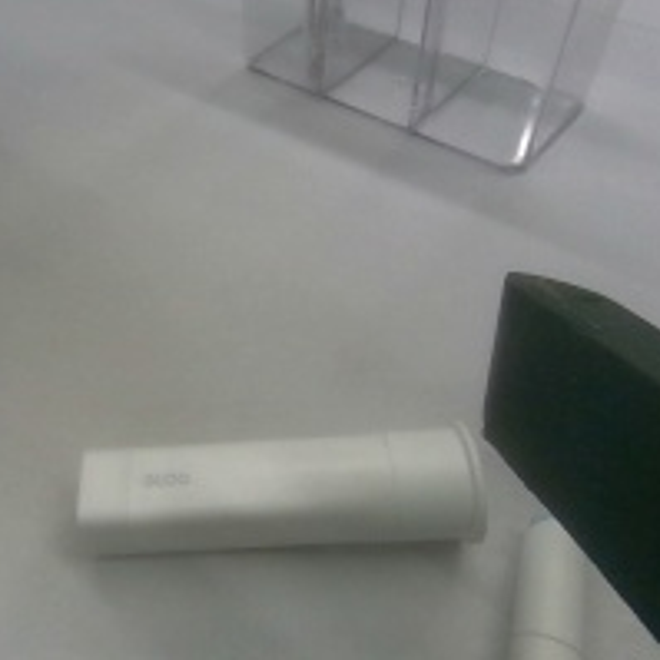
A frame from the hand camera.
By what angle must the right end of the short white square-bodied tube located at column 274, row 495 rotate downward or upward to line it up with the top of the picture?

Turn it down by 3°.

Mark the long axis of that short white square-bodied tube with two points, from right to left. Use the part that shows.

column 483, row 483 and column 77, row 504

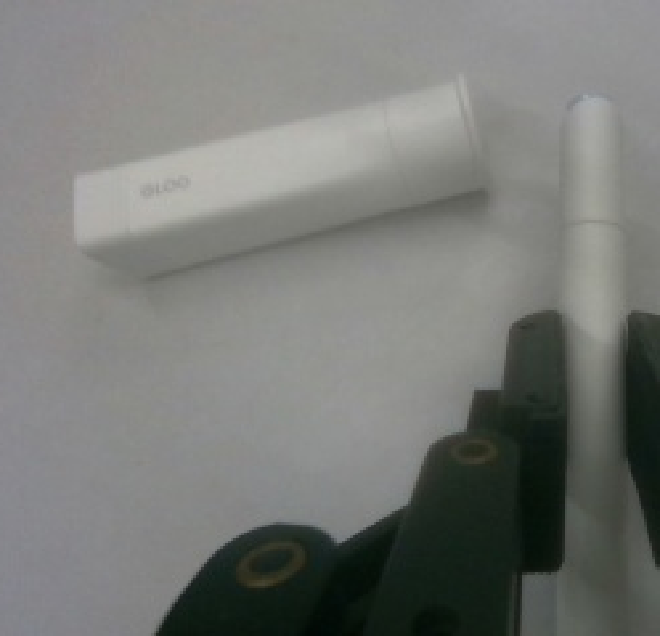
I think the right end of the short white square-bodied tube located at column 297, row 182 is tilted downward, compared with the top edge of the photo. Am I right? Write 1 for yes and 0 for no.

0

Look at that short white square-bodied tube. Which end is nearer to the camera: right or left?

Right.

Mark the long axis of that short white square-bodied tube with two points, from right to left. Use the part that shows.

column 479, row 132 and column 76, row 242

